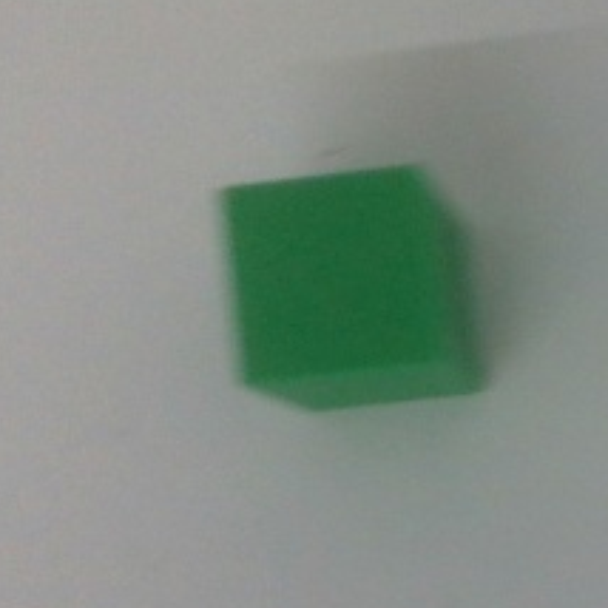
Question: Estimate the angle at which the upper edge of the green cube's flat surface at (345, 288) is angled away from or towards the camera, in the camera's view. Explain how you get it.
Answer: Normal (right, down, forward): [-0.28, -0.13, -0.95]
Result: away from the camera by 9 degrees

